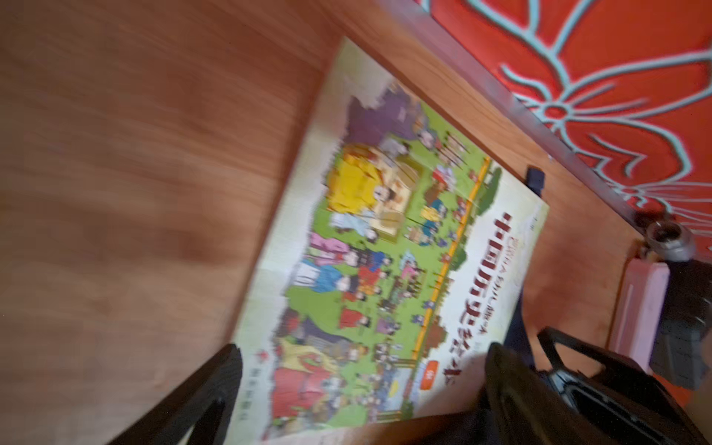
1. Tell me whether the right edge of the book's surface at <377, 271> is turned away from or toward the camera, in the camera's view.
away from the camera
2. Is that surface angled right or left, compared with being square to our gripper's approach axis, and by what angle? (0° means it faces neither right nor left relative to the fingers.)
right by 29 degrees
